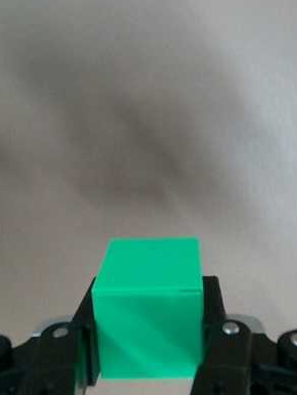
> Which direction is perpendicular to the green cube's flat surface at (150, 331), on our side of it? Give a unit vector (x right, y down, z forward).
x=-0.09, y=0.27, z=-0.96
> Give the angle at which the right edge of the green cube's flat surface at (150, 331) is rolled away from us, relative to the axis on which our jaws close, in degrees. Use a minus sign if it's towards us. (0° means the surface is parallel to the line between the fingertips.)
-1
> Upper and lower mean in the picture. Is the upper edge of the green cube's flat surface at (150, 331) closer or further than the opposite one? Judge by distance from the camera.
closer
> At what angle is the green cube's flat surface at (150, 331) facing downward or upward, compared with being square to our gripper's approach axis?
3° down
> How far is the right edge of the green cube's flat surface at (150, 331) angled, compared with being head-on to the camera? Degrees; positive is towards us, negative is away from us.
5
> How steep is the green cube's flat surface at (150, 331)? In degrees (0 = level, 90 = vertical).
4°
